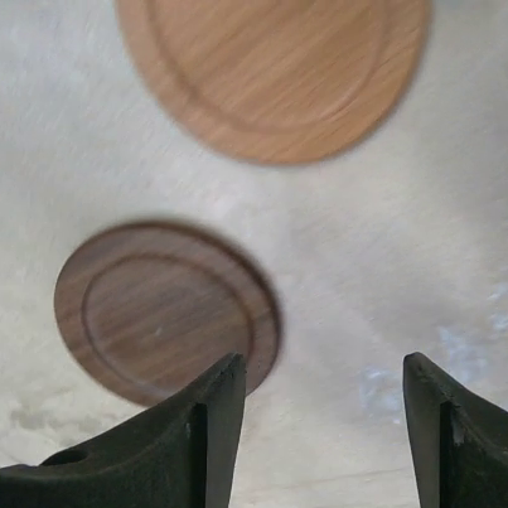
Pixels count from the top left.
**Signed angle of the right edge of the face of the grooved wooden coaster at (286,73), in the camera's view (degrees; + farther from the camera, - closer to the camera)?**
-6

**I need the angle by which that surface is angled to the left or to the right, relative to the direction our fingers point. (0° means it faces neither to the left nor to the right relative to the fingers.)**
2 degrees left

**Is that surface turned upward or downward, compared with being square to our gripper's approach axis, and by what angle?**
22 degrees up

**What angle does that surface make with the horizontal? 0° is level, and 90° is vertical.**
2 degrees

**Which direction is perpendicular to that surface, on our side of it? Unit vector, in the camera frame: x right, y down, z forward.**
[-0.16, 0.39, -0.91]

